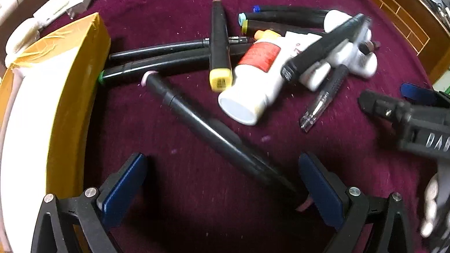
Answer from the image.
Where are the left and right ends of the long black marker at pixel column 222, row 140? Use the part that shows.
column 145, row 73 and column 303, row 201
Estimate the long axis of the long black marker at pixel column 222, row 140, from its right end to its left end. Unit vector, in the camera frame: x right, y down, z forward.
[-0.77, -0.61, 0.19]
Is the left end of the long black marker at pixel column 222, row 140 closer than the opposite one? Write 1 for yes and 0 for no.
0
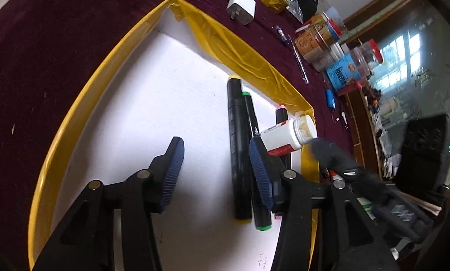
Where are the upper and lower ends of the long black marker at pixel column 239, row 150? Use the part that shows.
column 233, row 75 and column 243, row 223
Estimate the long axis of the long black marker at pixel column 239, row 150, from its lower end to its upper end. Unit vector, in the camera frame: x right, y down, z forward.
[-0.05, -0.97, 0.24]
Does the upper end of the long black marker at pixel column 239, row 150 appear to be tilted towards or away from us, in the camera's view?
Away.
